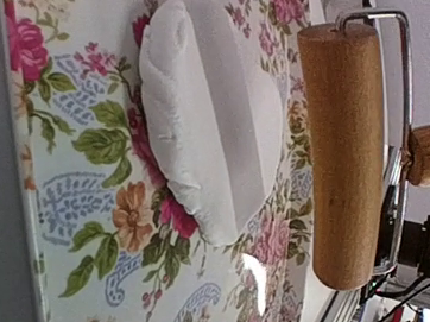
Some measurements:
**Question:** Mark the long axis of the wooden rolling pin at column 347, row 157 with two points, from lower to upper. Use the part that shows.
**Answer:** column 339, row 289 and column 335, row 23

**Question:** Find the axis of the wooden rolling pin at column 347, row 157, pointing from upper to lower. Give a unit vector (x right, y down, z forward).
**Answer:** [0.14, 0.92, 0.37]

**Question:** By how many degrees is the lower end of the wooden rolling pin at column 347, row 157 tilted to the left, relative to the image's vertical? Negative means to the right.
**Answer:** -1

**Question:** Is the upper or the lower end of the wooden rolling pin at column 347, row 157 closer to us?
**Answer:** The upper end

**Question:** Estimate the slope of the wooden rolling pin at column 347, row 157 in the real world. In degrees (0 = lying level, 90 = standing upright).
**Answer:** 1 degree

